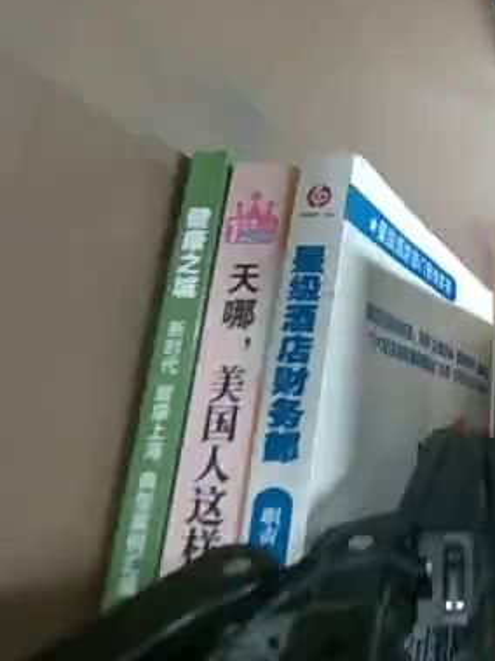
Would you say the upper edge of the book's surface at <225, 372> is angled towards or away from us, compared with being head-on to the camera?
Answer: Away
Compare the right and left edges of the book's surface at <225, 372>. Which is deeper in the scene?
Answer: Left
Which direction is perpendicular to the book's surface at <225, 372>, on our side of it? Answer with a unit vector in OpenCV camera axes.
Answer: (-0.50, -0.21, -0.84)
